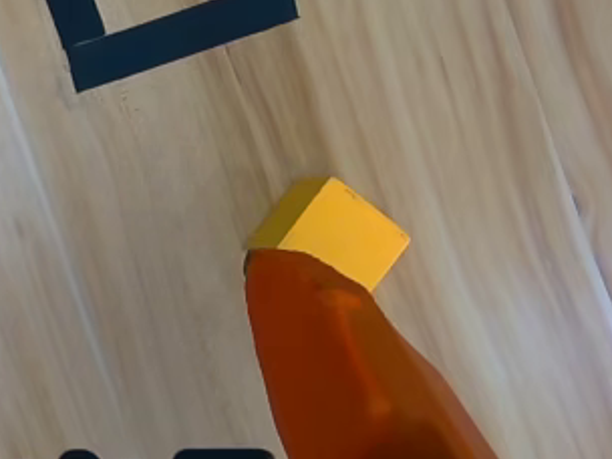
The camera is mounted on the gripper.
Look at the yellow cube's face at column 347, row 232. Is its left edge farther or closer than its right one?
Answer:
Closer.
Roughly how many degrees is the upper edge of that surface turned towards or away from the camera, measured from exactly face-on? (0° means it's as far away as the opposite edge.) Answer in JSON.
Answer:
{"direction": "towards", "degrees": 2}
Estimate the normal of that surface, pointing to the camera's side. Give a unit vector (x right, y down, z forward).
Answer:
(0.36, 0.03, -0.93)
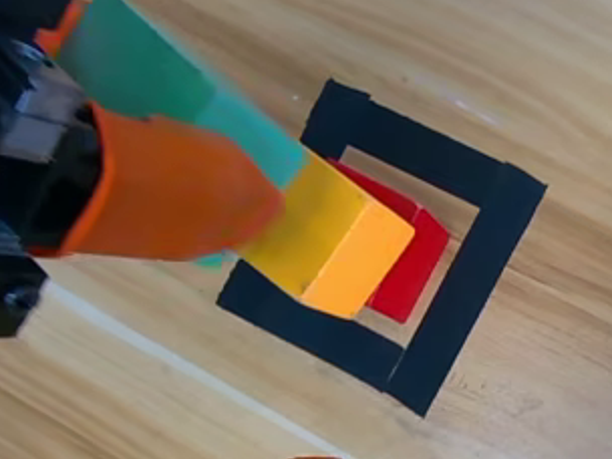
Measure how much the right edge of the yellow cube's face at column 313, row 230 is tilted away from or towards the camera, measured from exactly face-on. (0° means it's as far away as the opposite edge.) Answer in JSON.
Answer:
{"direction": "towards", "degrees": 24}
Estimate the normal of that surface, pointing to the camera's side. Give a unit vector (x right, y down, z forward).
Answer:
(-0.41, -0.22, -0.89)
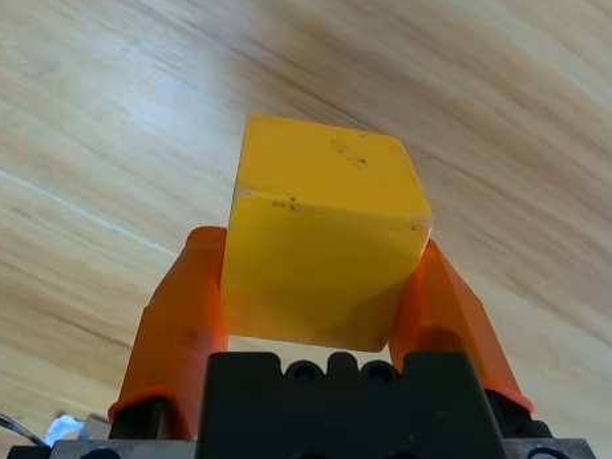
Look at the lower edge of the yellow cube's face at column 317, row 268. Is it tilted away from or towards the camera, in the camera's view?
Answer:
Away.
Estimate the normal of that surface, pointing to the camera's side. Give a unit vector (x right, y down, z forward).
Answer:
(0.03, 0.57, -0.82)
